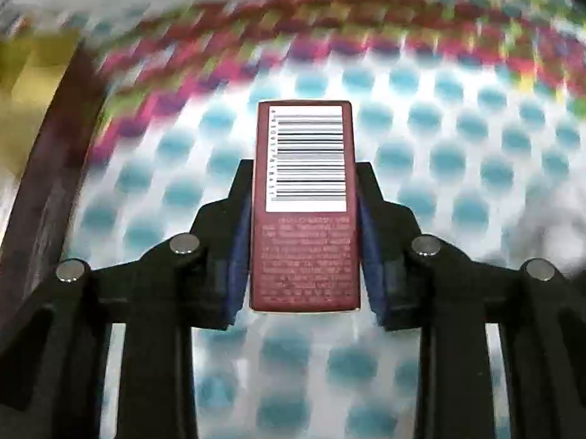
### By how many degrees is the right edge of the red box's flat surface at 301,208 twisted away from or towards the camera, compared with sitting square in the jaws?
towards by 1°

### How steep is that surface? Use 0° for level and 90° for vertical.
12°

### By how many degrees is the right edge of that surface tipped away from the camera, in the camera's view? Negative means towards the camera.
0

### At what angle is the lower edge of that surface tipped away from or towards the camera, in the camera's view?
towards by 12°

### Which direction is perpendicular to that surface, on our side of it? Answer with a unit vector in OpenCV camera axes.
(-0.03, -0.19, -0.98)

